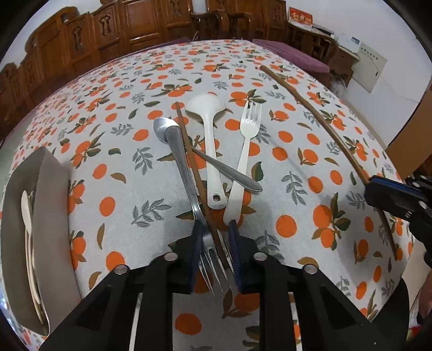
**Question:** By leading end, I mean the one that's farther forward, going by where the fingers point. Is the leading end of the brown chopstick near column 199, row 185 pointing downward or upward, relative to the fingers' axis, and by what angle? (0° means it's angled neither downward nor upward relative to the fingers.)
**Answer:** Up by 47 degrees.

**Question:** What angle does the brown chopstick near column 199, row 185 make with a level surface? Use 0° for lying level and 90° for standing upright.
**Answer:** 0 degrees.

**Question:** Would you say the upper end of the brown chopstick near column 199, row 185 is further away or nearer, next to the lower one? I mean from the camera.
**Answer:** Further away.

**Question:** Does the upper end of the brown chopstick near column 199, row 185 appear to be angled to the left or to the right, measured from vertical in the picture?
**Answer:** Left.

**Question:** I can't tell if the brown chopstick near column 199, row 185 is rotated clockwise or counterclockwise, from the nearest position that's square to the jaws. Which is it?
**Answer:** CCW.

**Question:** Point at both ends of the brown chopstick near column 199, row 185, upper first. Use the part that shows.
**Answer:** column 176, row 102 and column 226, row 268

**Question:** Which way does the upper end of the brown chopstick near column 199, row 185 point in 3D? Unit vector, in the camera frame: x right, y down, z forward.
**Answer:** [-0.30, -0.82, 0.49]

